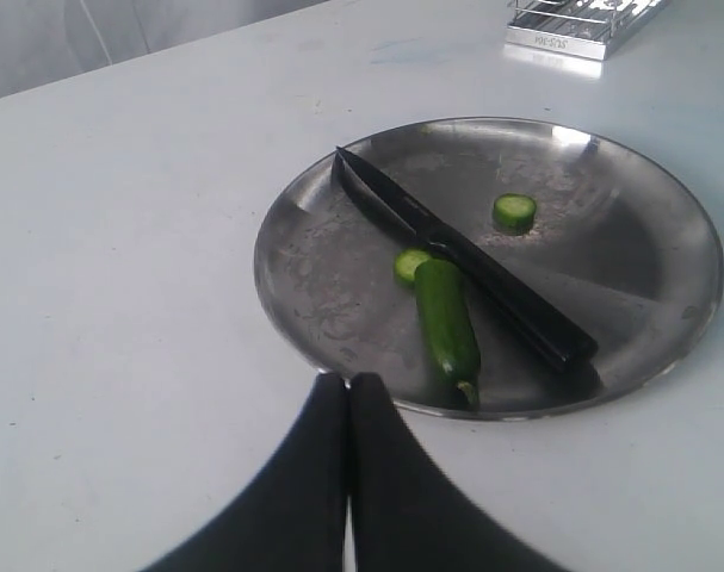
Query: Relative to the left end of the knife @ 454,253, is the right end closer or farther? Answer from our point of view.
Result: closer
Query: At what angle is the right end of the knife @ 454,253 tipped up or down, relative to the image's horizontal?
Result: down by 38 degrees
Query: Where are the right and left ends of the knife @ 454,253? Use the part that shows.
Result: 591,357 and 330,157
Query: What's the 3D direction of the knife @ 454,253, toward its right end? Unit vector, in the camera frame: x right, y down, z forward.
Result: [0.54, 0.54, -0.64]
